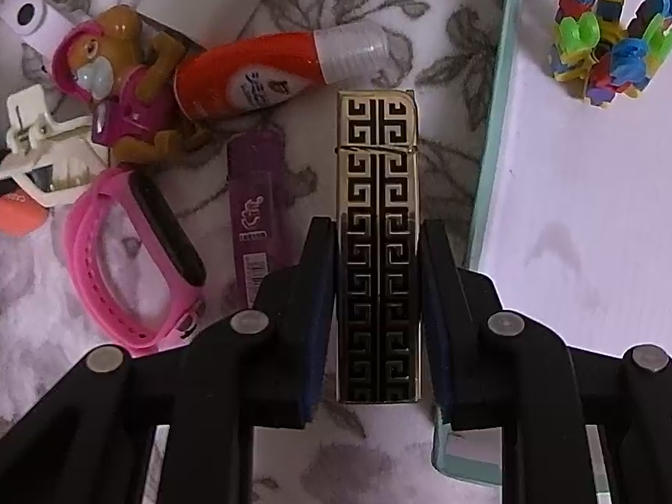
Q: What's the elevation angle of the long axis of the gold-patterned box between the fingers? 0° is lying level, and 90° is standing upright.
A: 5 deg.
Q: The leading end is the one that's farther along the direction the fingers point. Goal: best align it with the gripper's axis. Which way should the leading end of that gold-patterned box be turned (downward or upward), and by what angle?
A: Turn it downward by 61 deg.
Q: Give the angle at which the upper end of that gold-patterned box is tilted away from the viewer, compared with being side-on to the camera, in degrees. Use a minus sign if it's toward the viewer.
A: -3
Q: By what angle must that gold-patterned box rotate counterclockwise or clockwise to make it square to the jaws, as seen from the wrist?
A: Turn it clockwise by 1 deg.
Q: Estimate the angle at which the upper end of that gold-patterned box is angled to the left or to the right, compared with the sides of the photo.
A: To the left by 1 deg.
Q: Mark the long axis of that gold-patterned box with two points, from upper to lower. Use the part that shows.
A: [374, 90] and [379, 403]
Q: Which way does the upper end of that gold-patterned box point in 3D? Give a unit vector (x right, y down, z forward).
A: x=-0.01, y=-1.00, z=-0.05
